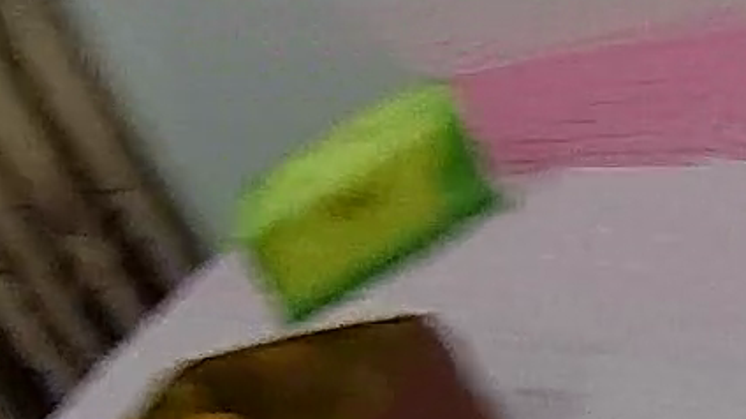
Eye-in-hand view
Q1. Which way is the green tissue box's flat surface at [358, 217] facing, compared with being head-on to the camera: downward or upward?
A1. down

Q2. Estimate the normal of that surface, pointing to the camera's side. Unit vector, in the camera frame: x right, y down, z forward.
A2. x=0.03, y=0.29, z=-0.96

